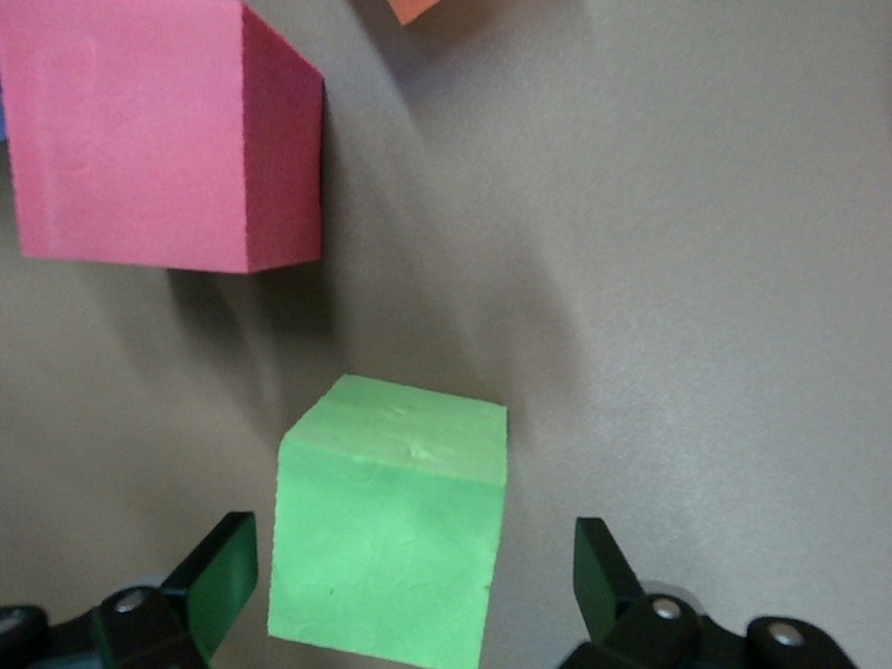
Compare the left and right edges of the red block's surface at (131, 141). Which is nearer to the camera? right
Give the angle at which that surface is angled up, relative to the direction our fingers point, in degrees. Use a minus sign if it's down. -7
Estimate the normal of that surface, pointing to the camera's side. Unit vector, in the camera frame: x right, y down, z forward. x=-0.08, y=0.19, z=-0.98
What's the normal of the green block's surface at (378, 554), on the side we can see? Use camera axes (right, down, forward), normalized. x=-0.10, y=0.18, z=-0.98
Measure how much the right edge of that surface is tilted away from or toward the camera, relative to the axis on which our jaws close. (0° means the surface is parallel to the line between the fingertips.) toward by 5°
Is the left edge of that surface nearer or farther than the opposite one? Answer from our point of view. farther
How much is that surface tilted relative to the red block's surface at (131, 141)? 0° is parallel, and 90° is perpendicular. 1°
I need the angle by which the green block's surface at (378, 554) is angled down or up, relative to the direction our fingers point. down by 6°
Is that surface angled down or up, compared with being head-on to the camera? down
